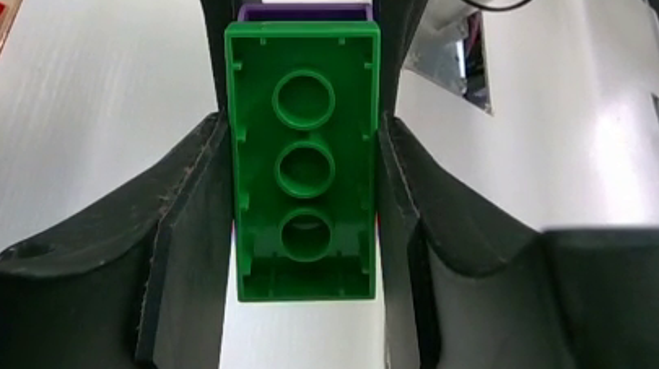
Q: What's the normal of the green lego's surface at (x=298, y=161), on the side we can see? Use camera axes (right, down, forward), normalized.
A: x=0.01, y=0.40, z=-0.92
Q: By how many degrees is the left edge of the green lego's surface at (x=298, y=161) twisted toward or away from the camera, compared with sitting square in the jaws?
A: Toward by 1°.
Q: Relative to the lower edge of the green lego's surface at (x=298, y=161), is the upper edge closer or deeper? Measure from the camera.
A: Closer.
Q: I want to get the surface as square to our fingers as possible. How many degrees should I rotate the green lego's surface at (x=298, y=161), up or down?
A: Turn it down by 38°.
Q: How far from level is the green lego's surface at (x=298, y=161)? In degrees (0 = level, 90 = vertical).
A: 56°.
